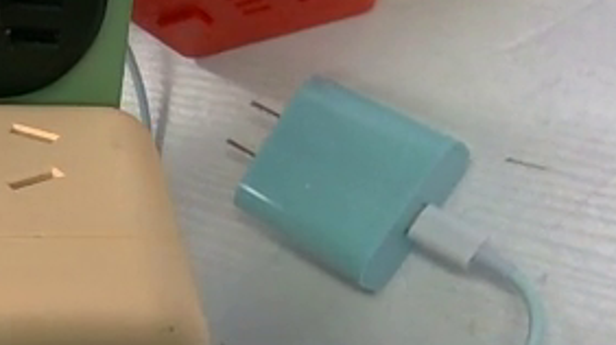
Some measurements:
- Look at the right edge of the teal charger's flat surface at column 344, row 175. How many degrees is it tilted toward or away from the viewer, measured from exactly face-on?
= 16 deg toward the viewer
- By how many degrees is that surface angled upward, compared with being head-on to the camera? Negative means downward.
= 11
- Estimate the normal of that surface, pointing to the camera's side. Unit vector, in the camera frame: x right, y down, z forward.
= [-0.30, -0.19, -0.93]
